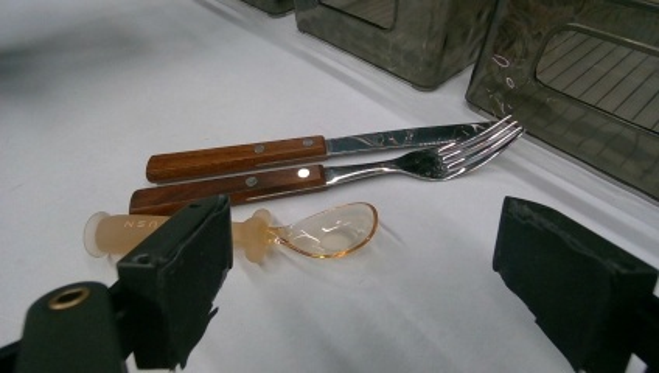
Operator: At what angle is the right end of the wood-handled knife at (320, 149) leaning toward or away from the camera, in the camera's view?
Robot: 7° away.
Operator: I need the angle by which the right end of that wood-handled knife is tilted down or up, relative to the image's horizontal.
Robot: 7° up.
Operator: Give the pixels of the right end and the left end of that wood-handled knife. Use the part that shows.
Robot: (492, 128) and (145, 171)
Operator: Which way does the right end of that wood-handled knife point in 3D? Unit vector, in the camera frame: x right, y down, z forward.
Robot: (0.99, -0.14, 0.10)
